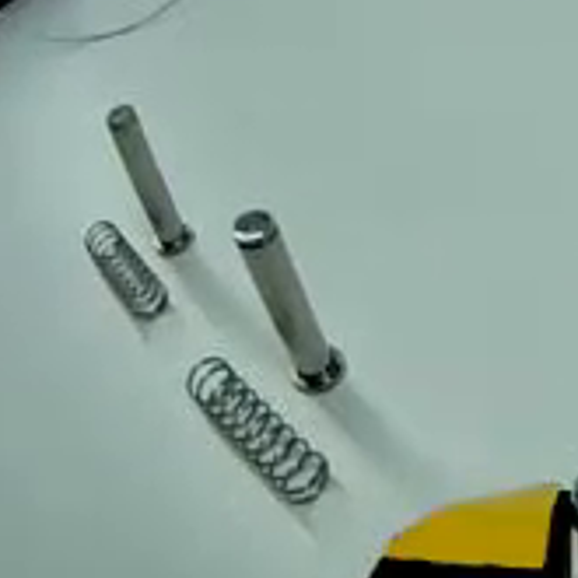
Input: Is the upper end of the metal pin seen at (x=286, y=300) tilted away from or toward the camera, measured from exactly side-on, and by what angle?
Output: toward by 44 deg
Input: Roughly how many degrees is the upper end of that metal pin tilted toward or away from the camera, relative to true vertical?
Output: toward by 1 deg
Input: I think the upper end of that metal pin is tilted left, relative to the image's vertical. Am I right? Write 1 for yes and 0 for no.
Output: 1
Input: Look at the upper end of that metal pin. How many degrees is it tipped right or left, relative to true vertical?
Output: left by 1 deg
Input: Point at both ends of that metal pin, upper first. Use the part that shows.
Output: (x=247, y=211) and (x=329, y=387)
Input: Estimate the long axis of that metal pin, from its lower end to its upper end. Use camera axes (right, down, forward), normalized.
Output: x=-0.31, y=-0.68, z=-0.67
